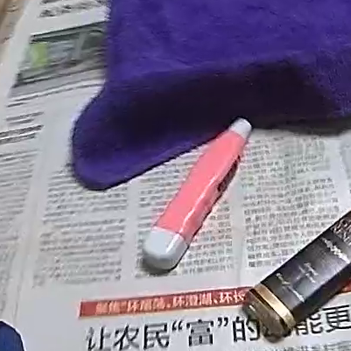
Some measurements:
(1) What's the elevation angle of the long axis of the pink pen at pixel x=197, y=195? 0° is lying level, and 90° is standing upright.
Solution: 0 degrees
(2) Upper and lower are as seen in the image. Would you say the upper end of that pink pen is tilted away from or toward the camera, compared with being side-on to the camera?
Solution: Away
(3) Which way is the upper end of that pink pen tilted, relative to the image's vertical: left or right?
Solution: Right
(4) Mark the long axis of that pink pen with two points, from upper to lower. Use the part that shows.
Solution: x=245, y=120 and x=149, y=270
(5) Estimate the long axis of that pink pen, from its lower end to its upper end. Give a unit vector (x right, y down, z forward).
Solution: x=0.49, y=-0.72, z=0.49
